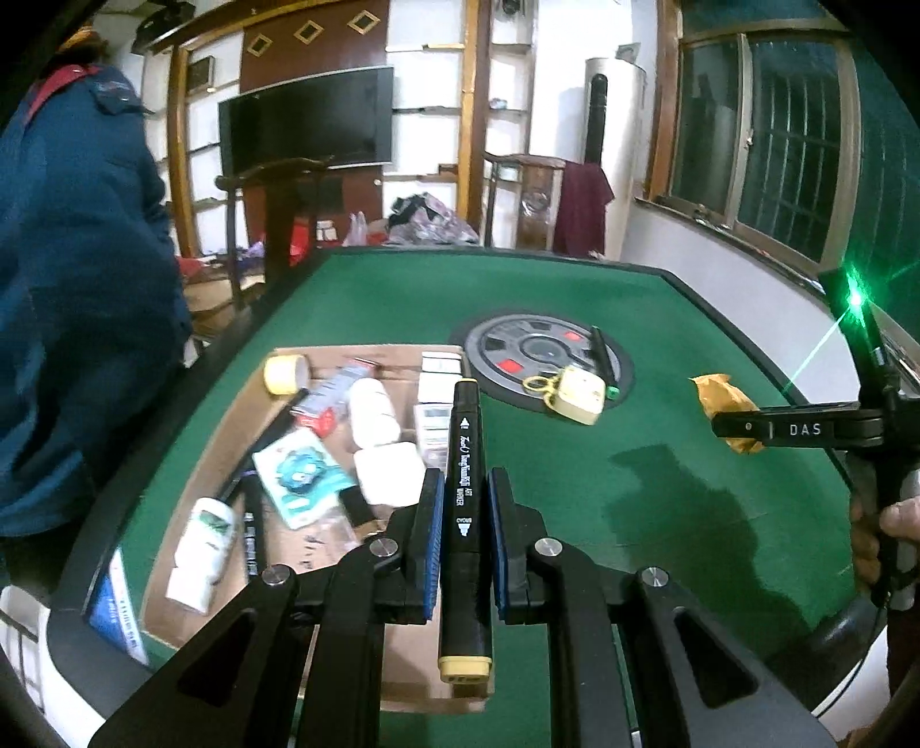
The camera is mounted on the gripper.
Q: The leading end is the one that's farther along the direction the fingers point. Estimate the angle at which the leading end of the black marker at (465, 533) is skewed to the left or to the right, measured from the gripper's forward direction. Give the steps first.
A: Ends: upper (466, 379); lower (464, 683)
Axis, lower to upper (right, down, forward): (0.01, -0.50, 0.87)
Fingers: (-0.01, -0.22, 0.98)
Result: right by 1°
